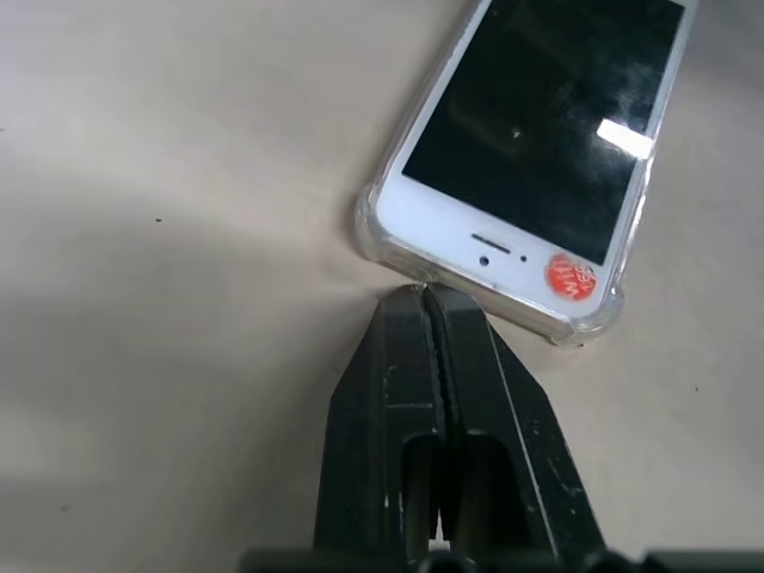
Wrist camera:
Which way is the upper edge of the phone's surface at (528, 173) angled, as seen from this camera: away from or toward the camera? Away.
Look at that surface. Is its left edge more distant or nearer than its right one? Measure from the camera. Nearer.
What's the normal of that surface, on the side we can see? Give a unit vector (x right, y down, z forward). (0.12, -0.32, -0.94)
